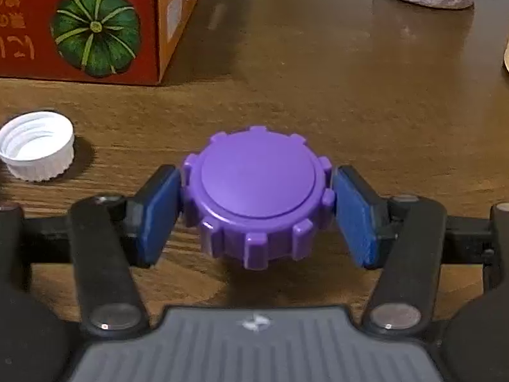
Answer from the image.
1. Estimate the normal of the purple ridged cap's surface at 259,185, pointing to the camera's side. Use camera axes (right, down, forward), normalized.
(0.06, -0.59, -0.80)
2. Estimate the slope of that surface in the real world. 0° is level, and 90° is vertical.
10 degrees
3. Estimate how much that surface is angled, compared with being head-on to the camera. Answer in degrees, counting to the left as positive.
-5
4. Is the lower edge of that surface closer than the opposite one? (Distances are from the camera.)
Yes
